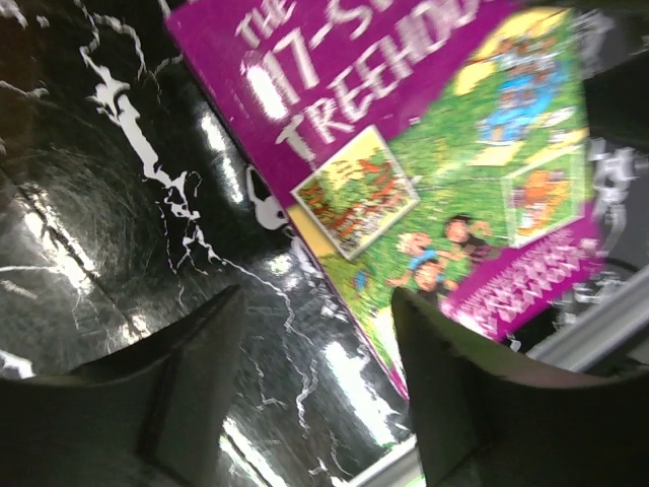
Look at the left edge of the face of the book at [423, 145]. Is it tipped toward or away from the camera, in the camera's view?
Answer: Toward the camera
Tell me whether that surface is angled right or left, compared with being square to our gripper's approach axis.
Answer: Right
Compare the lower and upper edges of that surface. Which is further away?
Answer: The lower edge
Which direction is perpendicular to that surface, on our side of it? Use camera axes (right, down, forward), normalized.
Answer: [0.26, 0.37, -0.89]
